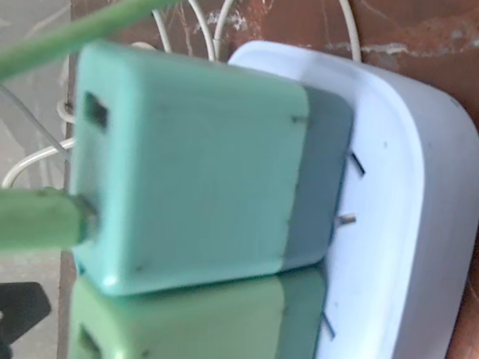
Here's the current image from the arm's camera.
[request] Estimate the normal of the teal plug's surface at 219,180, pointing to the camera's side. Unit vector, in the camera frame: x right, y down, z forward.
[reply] (0.44, 0.29, -0.85)
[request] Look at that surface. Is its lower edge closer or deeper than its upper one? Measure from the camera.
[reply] Deeper
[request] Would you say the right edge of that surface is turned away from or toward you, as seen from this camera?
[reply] Away
